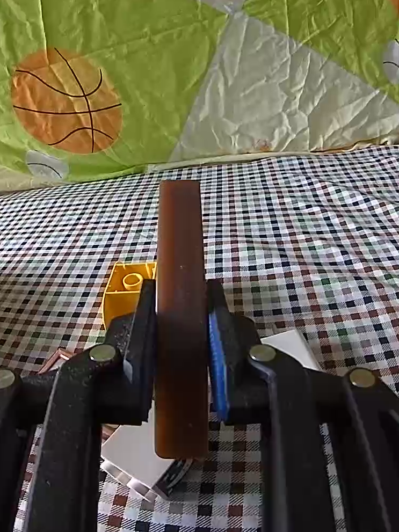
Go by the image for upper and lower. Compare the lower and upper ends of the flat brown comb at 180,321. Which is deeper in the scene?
The upper end.

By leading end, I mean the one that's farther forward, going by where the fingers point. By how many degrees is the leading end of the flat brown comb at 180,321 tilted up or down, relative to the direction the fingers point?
Up by 46 degrees.

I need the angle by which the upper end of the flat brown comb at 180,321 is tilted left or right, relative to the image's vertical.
Left by 1 degree.

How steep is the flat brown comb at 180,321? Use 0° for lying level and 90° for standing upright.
34 degrees.

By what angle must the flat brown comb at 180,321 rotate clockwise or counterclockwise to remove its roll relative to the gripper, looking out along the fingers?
Turn it clockwise by 1 degree.

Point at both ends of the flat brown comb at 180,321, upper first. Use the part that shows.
177,180 and 183,460

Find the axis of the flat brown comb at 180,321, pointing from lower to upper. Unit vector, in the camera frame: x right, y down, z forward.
(-0.04, -0.95, 0.31)

